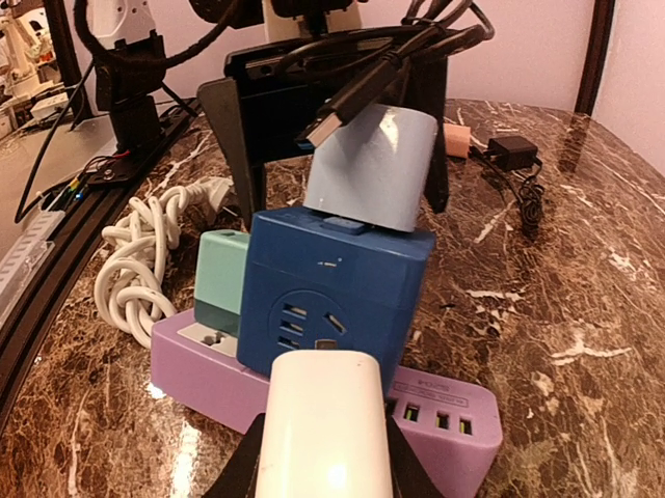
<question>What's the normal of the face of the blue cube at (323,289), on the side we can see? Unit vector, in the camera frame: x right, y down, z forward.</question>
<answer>x=-0.36, y=0.16, z=-0.92</answer>
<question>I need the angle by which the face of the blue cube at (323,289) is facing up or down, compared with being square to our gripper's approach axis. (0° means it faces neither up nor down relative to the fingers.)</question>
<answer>up by 16 degrees</answer>
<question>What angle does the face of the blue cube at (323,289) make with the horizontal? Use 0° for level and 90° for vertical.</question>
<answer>60 degrees</answer>
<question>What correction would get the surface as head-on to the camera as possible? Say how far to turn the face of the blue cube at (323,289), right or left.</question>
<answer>turn it right by 23 degrees</answer>
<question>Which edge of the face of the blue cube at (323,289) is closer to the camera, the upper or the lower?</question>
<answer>upper</answer>
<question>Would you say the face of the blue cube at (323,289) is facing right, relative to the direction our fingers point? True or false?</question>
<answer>false</answer>
